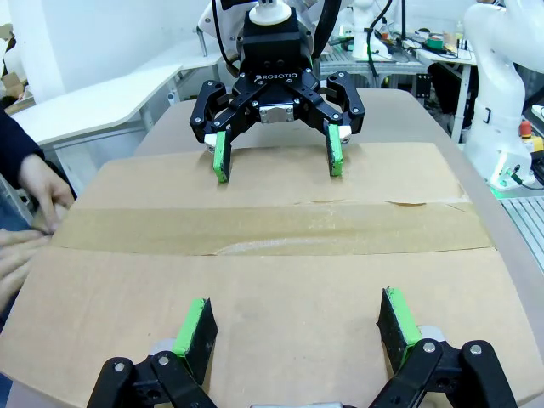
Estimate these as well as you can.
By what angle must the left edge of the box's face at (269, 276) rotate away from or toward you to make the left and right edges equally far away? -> turn it 7° toward me
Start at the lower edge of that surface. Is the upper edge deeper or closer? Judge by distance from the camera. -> deeper
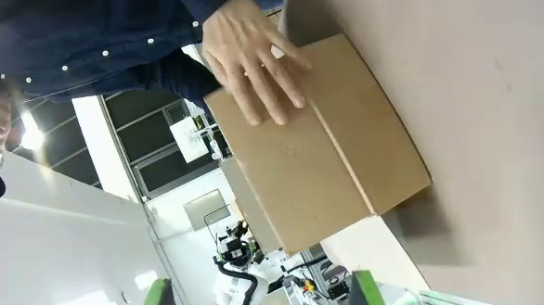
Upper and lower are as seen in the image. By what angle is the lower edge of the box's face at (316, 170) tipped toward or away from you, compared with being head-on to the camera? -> 10° toward me
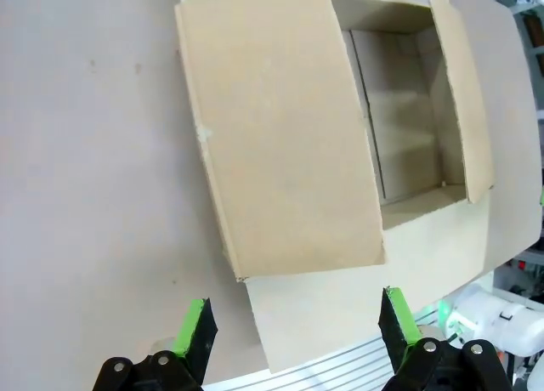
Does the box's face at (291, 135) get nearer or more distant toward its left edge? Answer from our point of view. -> more distant
